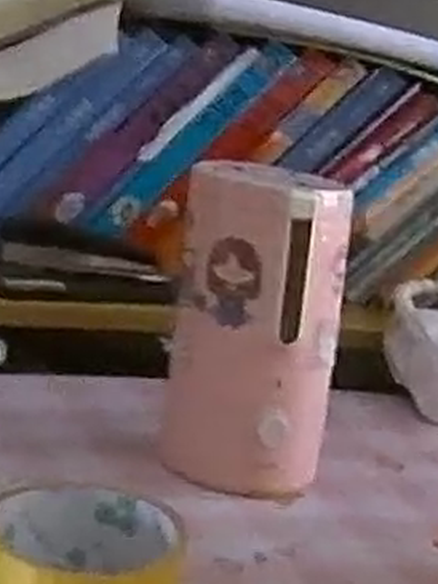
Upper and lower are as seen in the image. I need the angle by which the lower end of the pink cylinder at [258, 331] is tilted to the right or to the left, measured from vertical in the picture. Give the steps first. Ends: lower [235, 494]; upper [277, 168]
Result: 7 deg left
